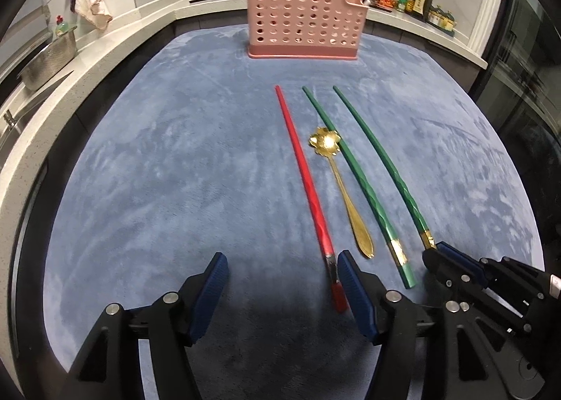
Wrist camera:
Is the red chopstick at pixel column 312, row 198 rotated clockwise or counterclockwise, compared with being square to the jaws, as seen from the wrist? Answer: CCW
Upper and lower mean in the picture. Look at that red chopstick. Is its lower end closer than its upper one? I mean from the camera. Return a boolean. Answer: true
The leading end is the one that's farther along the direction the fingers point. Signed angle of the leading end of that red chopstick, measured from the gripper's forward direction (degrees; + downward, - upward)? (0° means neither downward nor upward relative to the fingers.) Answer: -46
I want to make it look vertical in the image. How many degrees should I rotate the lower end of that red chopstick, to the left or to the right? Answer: turn it left by 16 deg
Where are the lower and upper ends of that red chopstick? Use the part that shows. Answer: column 342, row 312 and column 276, row 85
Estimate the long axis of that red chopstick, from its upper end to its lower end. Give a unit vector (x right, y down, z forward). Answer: (0.18, 0.87, -0.46)
